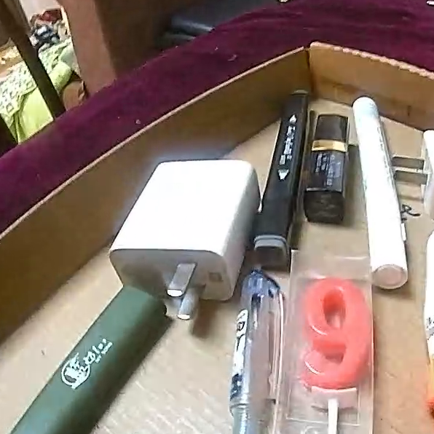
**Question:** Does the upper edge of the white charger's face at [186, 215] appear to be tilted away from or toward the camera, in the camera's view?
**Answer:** away

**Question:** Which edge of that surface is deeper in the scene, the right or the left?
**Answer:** left

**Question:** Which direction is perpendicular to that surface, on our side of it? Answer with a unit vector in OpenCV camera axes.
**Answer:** [-0.17, -0.75, -0.64]

